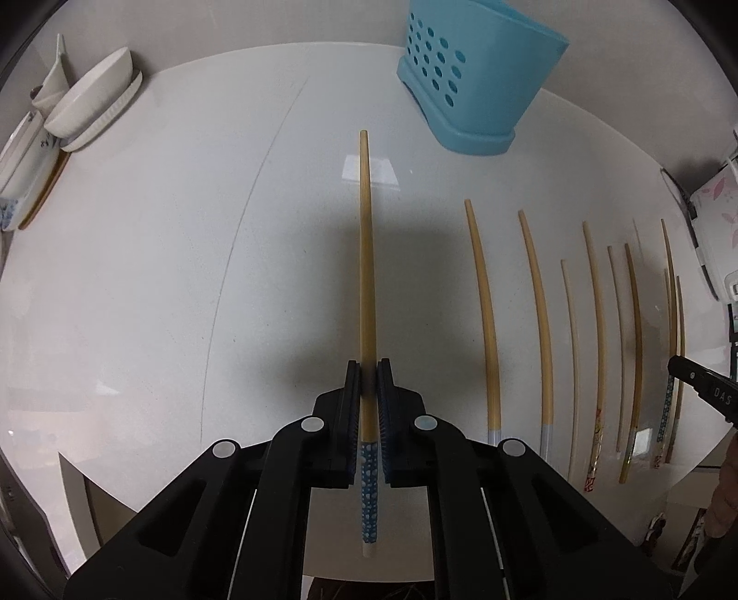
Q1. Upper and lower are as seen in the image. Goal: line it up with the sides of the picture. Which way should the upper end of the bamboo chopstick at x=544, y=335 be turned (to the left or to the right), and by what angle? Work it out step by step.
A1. Ends: upper x=520, y=210; lower x=544, y=461
Result: turn it 5 degrees to the right

